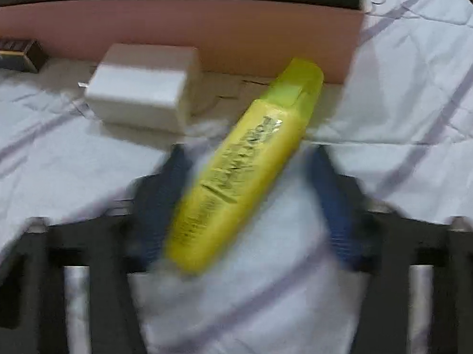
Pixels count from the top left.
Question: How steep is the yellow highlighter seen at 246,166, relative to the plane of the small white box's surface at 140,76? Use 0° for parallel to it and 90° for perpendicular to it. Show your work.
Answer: Ends: upper 313,63; lower 175,265
Axis, lower to upper (right, down, forward): (0.55, -0.81, 0.19)
Other normal: (-0.08, -0.35, -0.94)
Result: 3 deg

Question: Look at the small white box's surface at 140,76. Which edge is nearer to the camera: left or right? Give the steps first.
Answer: Normal (right, down, forward): (-0.08, -0.35, -0.94)
Result: The right edge

